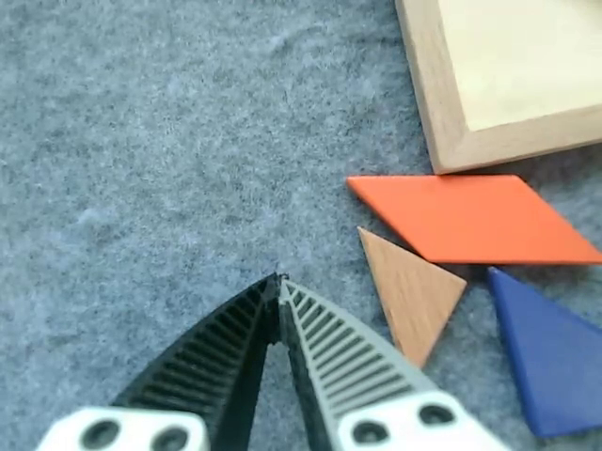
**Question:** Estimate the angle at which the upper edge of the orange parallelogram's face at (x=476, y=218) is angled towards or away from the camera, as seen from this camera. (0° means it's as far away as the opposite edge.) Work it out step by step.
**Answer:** Normal (right, down, forward): x=-0.12, y=-0.09, z=-0.99
Result: Away by 6°

